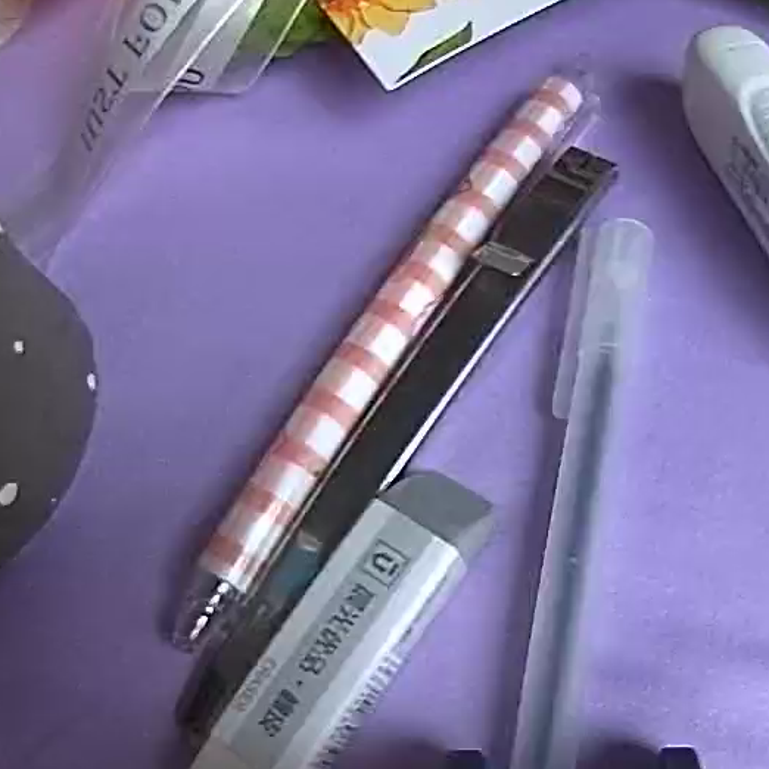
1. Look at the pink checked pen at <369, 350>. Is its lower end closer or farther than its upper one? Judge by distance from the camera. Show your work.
Ends: lower <179, 644>; upper <581, 73>
Axis, upper to lower (right, down, forward): [-0.53, 0.79, -0.31]
Result: closer
